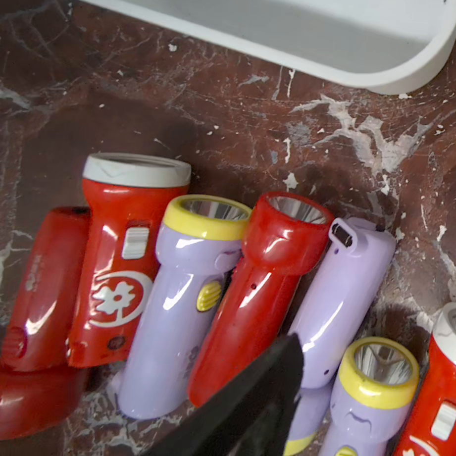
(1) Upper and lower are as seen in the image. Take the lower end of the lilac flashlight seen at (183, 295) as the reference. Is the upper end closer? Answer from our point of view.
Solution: Yes
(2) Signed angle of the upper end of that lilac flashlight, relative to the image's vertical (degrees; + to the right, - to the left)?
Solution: 18
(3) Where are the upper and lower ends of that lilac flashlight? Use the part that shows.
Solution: (216, 196) and (142, 418)
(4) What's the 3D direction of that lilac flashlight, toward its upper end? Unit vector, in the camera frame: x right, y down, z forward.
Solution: (0.23, -0.88, -0.42)
